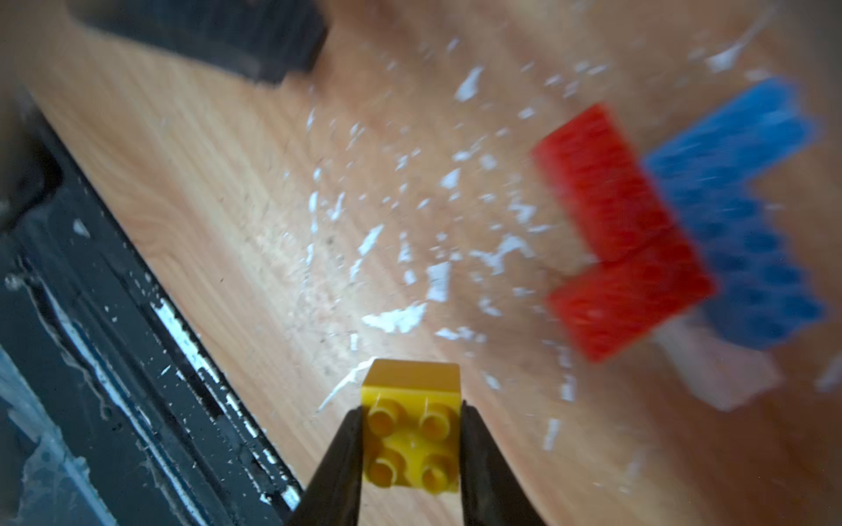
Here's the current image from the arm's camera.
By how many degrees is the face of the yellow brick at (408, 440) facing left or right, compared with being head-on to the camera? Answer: 6° left
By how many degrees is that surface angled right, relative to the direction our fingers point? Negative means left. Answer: -4
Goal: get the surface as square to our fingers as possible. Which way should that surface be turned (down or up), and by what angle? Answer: Turn it 26° down
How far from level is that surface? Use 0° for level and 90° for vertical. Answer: 0°
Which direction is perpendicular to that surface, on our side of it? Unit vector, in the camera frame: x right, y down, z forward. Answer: (-0.05, 0.02, -1.00)
